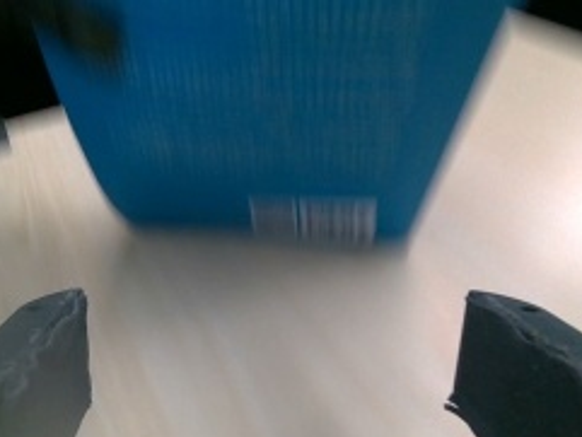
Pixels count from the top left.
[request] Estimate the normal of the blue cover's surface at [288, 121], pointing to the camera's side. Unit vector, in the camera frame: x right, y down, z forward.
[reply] x=-0.05, y=0.76, z=-0.64
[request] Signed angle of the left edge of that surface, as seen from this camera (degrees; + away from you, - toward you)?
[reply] 4
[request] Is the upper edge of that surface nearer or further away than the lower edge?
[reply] Nearer.
